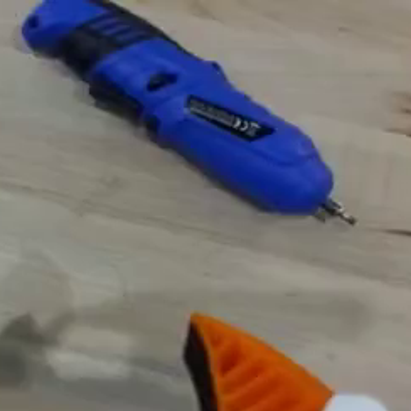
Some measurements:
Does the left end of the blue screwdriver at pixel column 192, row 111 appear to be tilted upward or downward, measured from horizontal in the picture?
Upward
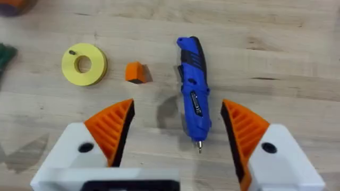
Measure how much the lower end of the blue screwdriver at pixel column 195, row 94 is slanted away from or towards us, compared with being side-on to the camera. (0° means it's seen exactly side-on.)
Towards us by 3°
